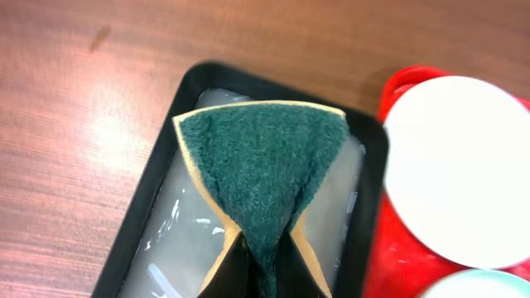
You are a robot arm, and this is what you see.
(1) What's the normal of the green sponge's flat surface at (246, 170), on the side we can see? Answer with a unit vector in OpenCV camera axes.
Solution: (0.04, -0.09, -1.00)
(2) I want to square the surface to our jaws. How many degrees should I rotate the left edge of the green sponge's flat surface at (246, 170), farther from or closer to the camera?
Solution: Turn it farther from the camera by 2 degrees.
